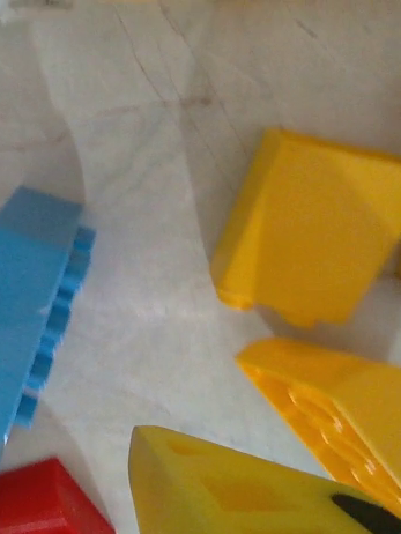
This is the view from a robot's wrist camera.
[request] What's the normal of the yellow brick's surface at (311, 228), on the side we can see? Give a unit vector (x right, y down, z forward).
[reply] [0.07, 0.42, -0.90]
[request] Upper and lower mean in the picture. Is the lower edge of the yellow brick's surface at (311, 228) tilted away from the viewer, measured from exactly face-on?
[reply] yep
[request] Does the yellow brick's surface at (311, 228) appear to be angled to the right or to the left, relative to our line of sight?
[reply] to the right
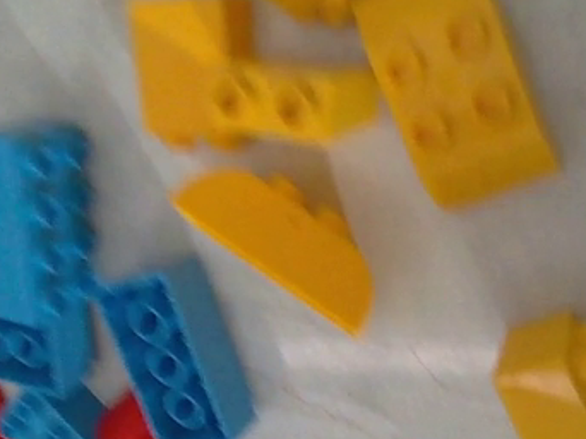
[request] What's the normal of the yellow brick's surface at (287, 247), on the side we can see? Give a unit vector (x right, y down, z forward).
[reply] [-0.11, -0.24, -0.96]
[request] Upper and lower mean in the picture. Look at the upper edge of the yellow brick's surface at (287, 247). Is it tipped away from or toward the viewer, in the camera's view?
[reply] away from the viewer
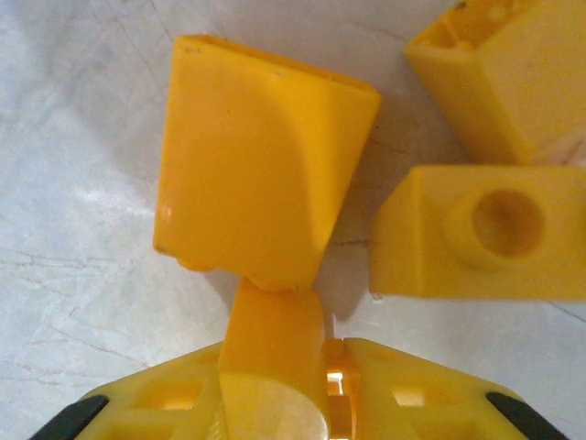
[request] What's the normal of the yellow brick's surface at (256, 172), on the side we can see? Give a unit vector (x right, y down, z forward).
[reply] [-0.08, 0.45, -0.89]
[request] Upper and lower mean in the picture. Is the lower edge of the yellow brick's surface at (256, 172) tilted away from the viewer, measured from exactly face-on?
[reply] yep
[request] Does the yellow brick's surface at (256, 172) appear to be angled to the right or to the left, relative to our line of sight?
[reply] to the left
